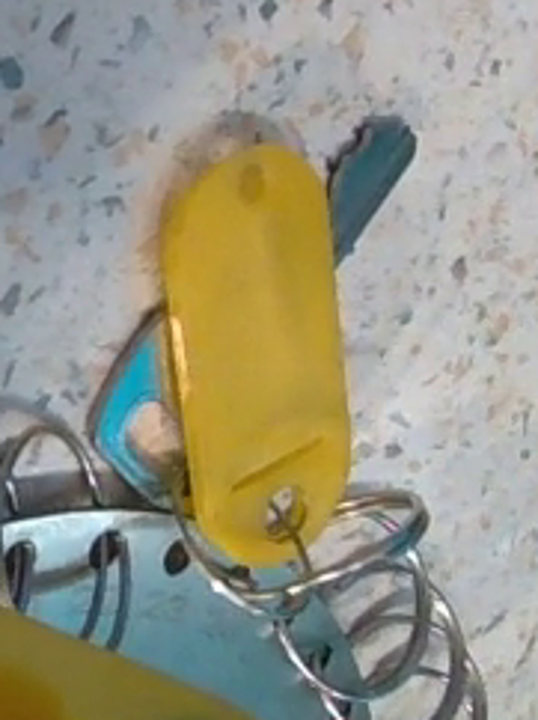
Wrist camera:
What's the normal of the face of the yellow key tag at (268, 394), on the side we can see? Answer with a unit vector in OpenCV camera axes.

x=0.71, y=0.27, z=-0.64

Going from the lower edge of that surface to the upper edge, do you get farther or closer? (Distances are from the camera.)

closer

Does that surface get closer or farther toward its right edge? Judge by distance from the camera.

farther

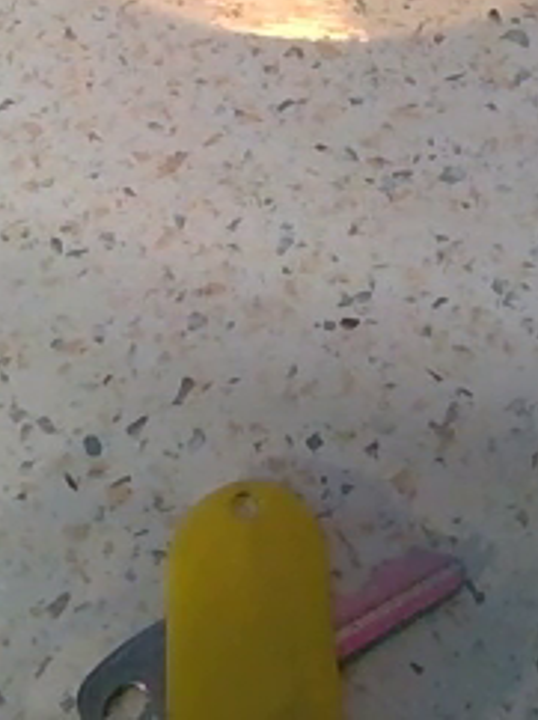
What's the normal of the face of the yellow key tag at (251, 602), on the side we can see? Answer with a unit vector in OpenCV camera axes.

x=-0.09, y=-0.46, z=-0.88

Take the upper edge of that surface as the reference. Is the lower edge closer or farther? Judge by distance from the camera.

closer

